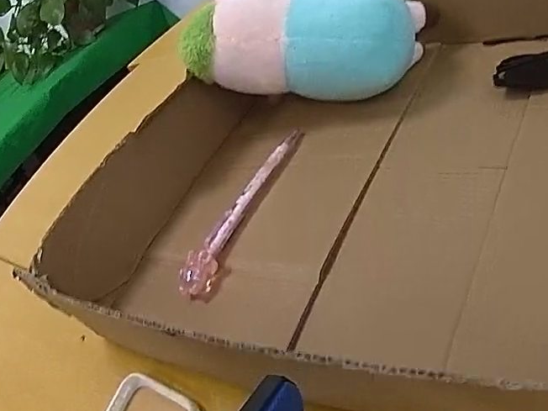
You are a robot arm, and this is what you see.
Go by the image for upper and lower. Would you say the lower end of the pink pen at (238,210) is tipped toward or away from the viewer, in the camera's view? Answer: Toward.
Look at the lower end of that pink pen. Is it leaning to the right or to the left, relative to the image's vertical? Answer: Left.
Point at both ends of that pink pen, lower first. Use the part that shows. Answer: (183,295) and (298,129)
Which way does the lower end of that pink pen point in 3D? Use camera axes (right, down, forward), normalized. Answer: [-0.51, 0.73, -0.45]
